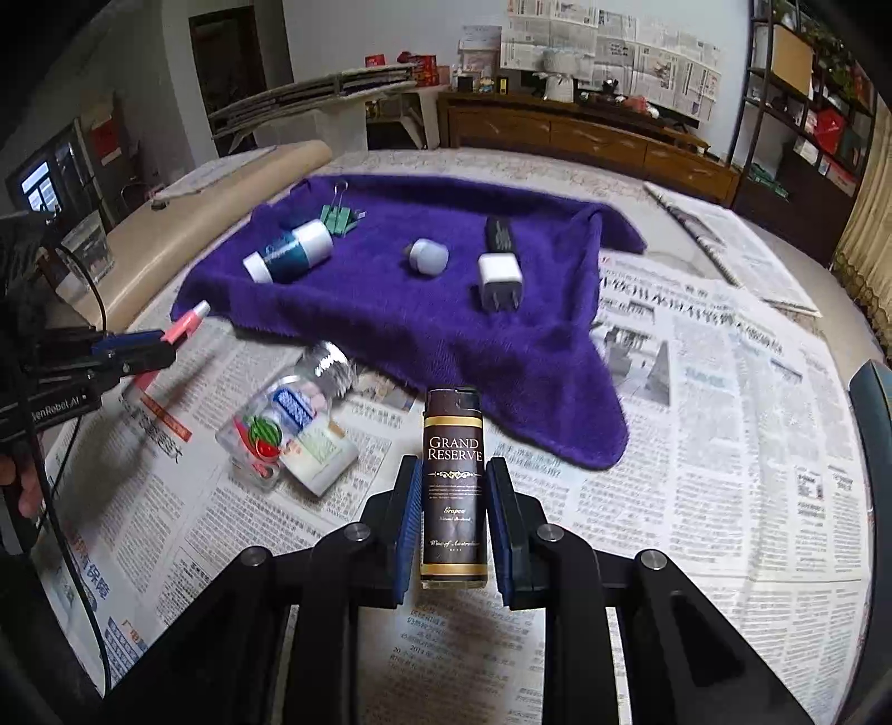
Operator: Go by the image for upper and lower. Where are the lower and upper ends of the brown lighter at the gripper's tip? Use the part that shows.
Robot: (454, 587) and (450, 386)
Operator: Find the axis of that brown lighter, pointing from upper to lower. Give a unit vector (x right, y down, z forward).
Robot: [0.01, 0.81, -0.58]
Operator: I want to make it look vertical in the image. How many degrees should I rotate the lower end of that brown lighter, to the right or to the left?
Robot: Turn it left by 1°.
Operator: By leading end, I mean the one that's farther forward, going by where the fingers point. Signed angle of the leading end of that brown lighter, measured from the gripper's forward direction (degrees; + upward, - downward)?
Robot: 43
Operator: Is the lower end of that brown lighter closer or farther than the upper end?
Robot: Closer.
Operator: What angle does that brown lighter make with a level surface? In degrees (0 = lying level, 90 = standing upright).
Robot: 4°.
